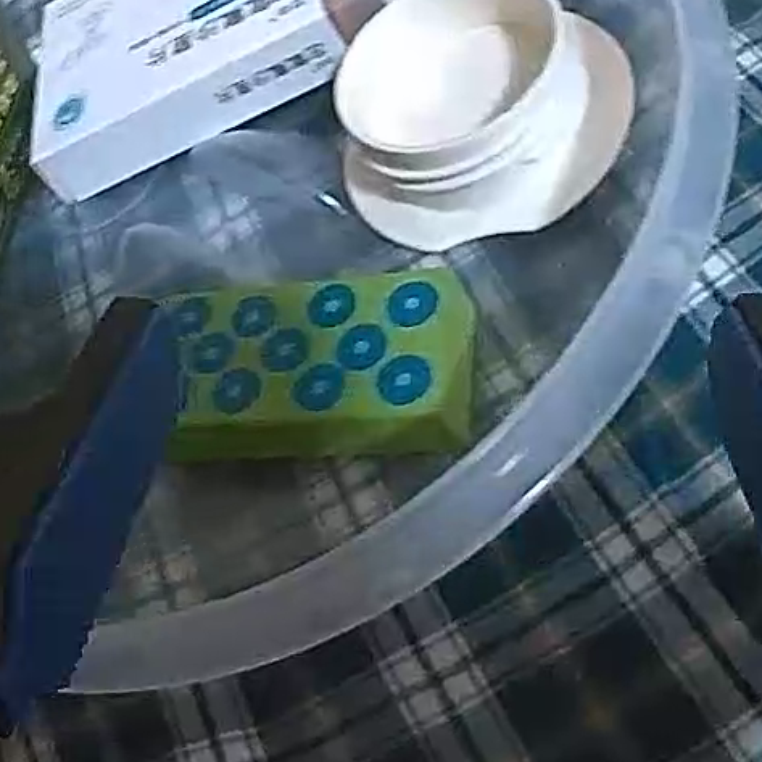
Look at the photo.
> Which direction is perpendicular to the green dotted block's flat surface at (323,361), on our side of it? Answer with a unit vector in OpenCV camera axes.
[-0.31, -0.45, -0.84]
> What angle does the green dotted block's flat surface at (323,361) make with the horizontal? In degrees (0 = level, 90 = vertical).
3°
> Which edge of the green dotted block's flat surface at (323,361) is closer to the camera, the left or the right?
the right edge
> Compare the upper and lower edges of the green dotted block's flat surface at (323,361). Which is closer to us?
the lower edge
